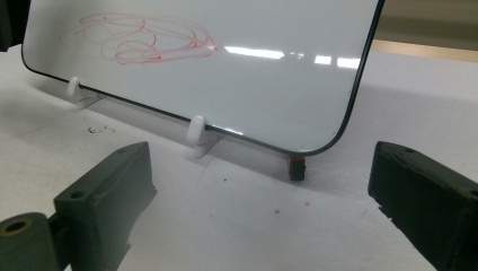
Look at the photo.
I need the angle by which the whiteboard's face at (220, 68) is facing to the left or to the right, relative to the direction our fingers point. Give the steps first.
Normal (right, down, forward): (-0.40, -0.03, -0.91)
Fingers: (-0.01, -0.30, 0.96)
Result: 25 degrees left.
